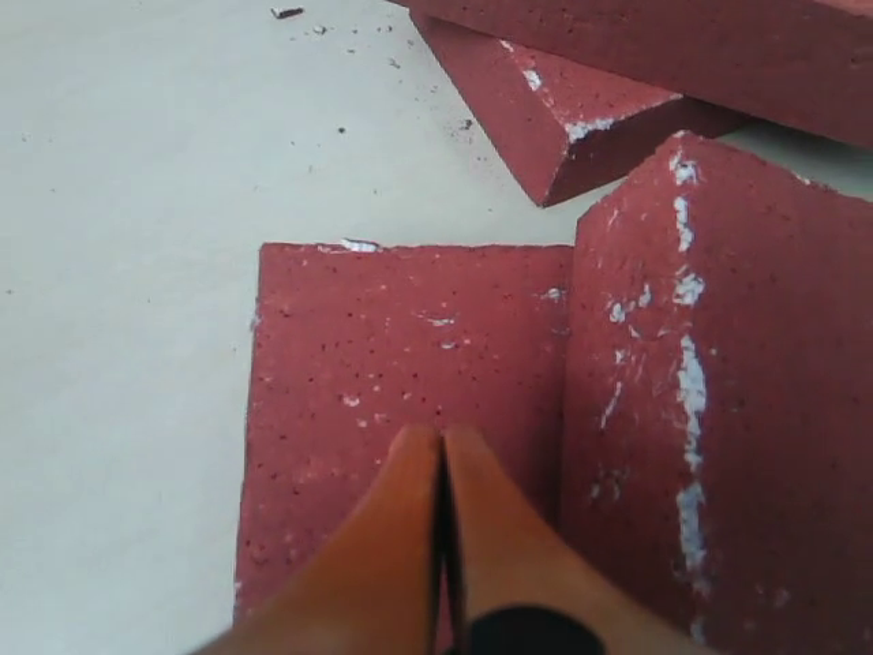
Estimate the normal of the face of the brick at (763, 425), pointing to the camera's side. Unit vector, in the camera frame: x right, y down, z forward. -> (0.30, -0.33, -0.90)
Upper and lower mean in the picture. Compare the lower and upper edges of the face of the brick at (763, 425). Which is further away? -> Upper.
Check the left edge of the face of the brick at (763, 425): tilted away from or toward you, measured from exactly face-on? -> Toward.
